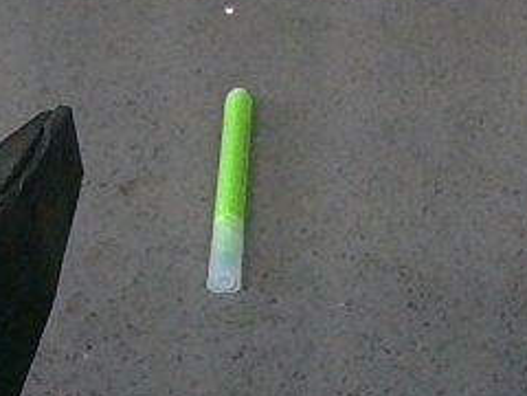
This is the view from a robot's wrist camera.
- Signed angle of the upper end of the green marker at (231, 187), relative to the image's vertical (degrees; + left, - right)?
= -4
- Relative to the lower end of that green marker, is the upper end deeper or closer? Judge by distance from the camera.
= deeper
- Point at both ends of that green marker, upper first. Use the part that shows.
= (239, 88) and (224, 291)
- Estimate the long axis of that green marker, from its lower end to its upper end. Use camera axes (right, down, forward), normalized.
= (0.02, -0.76, 0.65)
